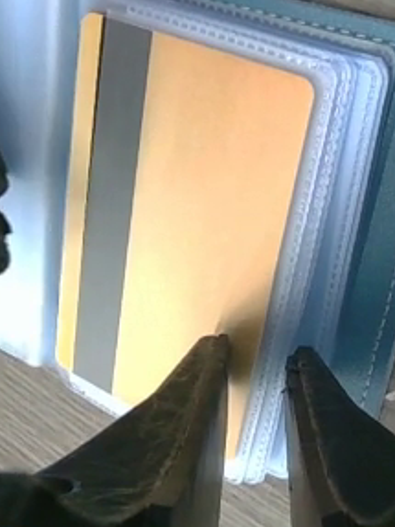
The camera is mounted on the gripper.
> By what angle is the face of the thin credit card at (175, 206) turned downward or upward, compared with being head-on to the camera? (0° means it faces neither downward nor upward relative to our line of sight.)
Down by 15 deg.
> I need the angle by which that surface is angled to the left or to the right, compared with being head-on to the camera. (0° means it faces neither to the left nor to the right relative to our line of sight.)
Left by 39 deg.
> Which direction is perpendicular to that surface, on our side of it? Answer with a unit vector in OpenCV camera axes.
x=-0.59, y=0.26, z=-0.77
